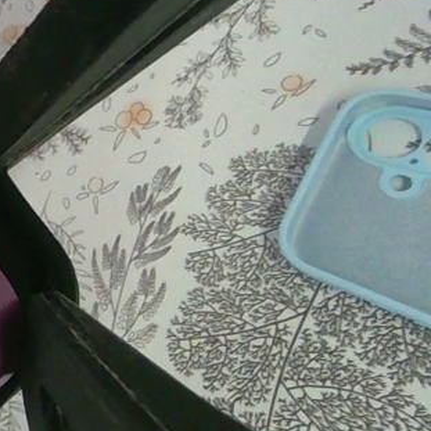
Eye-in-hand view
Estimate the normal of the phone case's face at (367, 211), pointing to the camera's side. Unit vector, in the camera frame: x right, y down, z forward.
(-0.29, -0.30, -0.91)
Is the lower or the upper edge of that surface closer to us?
Lower.
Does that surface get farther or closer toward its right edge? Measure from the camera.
Closer.
